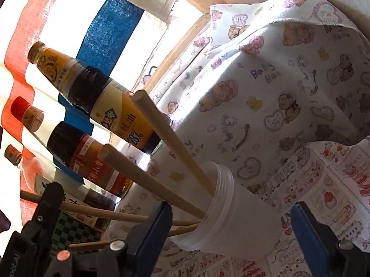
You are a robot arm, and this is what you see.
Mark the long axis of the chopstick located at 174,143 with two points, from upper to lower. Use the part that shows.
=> 136,91 and 214,194
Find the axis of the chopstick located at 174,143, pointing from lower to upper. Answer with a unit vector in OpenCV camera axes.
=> (-0.40, -0.59, -0.70)
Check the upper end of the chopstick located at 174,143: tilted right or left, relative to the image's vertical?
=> left
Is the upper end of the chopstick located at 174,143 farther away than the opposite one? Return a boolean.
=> false
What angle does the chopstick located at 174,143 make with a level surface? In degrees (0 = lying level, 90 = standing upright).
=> 54 deg
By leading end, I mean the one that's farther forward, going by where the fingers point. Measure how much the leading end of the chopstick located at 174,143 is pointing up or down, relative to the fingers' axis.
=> down by 49 deg
